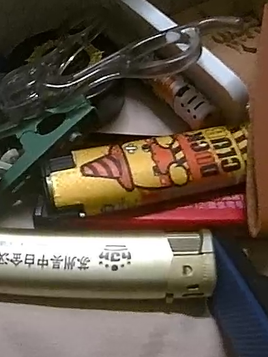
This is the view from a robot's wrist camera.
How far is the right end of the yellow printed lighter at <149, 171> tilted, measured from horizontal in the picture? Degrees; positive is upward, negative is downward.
11

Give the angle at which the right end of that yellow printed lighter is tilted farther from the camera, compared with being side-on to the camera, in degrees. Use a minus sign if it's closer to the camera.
16

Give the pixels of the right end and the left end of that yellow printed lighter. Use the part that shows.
<253, 150> and <45, 190>

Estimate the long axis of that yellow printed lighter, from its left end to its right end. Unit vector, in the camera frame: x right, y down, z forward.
x=0.96, y=-0.18, z=0.21

